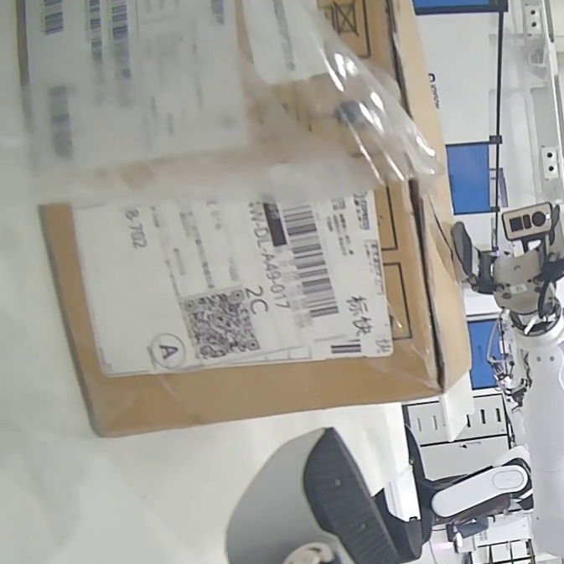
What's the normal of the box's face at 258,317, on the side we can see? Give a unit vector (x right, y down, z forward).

[-0.41, -0.10, -0.91]

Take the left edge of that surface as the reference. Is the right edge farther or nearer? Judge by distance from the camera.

nearer

